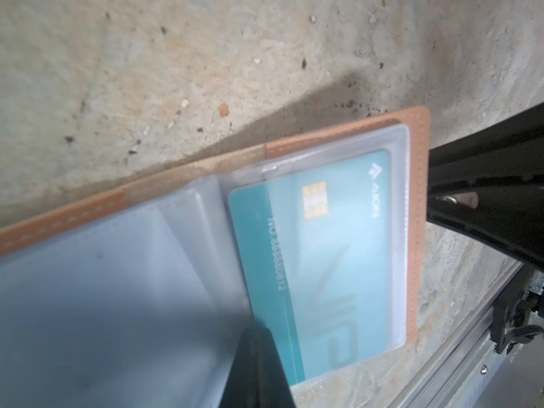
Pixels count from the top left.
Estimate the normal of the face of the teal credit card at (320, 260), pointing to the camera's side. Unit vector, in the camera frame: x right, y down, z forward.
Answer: [0.30, 0.32, -0.90]
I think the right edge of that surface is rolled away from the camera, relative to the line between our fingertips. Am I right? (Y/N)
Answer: Y
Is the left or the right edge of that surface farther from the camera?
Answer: right
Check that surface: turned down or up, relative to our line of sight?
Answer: down
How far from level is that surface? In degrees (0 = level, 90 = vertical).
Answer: 18°
